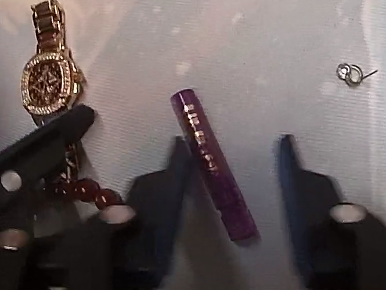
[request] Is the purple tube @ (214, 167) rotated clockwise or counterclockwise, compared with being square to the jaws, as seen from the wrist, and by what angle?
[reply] counterclockwise by 26 degrees
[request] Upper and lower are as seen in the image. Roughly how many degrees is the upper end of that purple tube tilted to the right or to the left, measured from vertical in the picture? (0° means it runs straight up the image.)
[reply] to the left by 23 degrees
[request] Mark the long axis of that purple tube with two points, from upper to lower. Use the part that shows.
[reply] (182, 89) and (247, 244)
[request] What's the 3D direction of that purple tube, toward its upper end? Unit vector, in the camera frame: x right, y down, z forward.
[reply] [-0.37, -0.93, 0.08]
